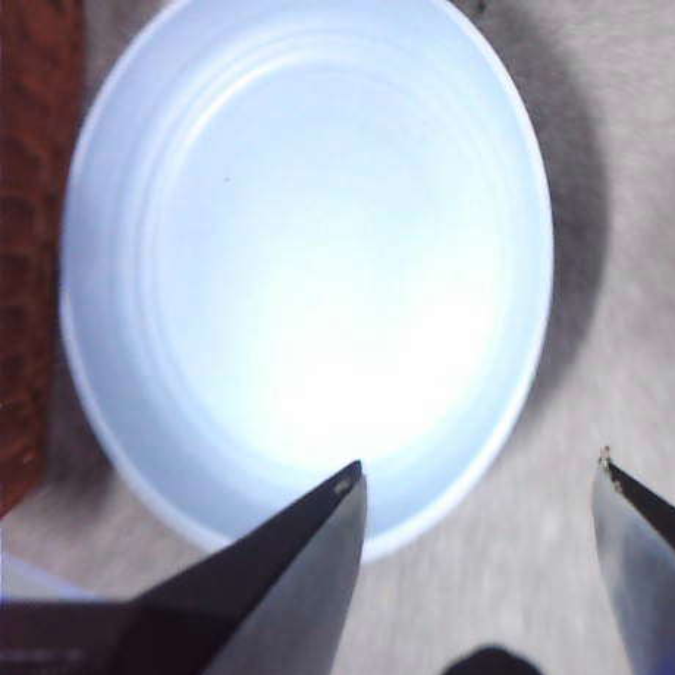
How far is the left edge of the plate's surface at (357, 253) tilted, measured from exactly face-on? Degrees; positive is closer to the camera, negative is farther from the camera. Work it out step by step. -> Normal (right, down, forward): [-0.56, 0.00, -0.83]
Result: -33
